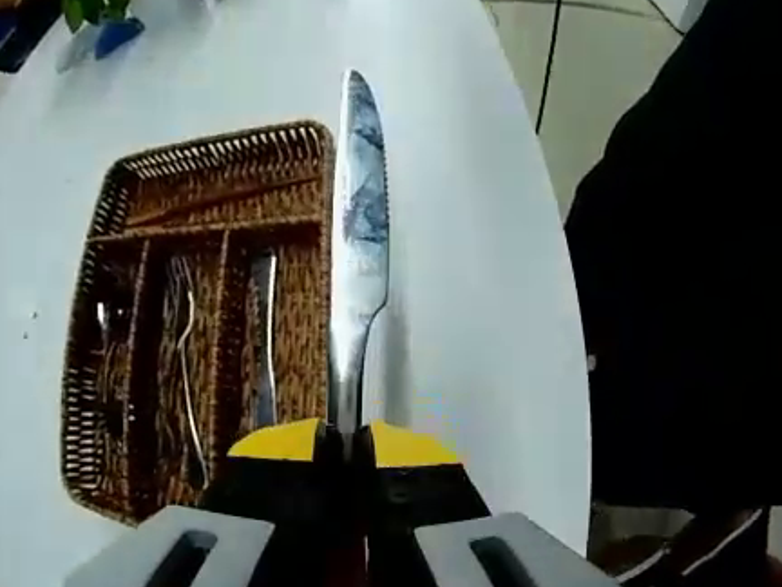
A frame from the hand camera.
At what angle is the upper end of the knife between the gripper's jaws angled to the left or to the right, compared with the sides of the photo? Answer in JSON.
{"direction": "right", "degrees": 4}
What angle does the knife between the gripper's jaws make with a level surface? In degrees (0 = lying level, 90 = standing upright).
6 degrees
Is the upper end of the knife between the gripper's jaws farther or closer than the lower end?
Farther
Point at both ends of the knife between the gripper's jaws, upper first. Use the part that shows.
(367,70) and (343,451)
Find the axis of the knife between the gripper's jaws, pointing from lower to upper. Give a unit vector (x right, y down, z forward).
[0.04, -0.99, 0.16]
